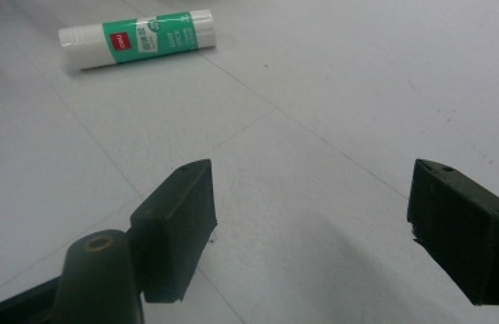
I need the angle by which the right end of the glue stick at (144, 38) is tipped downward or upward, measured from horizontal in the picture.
upward by 9°
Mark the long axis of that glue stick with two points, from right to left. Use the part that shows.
(213, 27) and (63, 51)
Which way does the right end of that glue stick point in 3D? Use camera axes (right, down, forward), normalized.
x=0.96, y=-0.26, z=0.12
